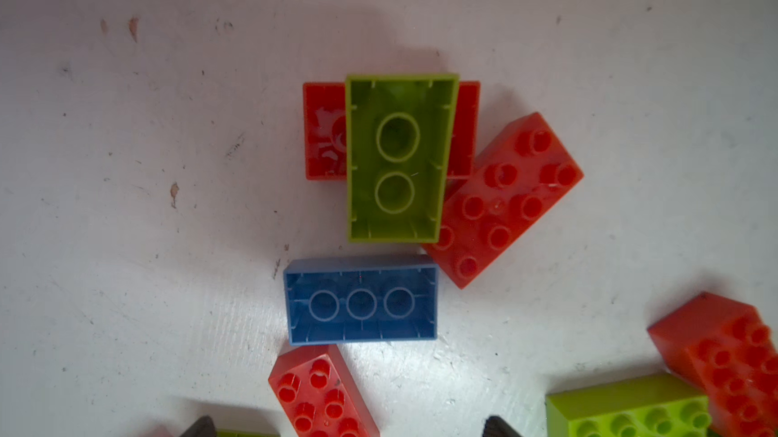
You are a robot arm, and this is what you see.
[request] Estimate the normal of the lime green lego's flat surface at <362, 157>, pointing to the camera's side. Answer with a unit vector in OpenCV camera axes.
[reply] [0.17, 0.32, -0.93]
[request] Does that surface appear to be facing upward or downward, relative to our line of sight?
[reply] Downward
